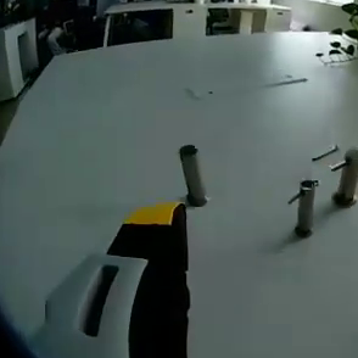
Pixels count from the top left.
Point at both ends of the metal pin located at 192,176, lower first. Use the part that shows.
199,206 and 187,145

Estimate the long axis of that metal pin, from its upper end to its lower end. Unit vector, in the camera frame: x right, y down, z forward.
x=0.16, y=0.77, z=0.62

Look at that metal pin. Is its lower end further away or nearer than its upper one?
further away

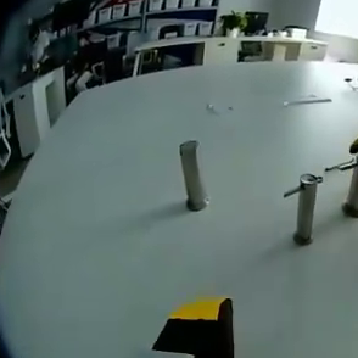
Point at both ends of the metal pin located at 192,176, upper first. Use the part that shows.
186,141 and 199,210

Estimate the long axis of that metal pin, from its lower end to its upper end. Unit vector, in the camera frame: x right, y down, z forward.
x=-0.21, y=-0.83, z=-0.52

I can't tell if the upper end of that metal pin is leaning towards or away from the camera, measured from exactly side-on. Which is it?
towards the camera

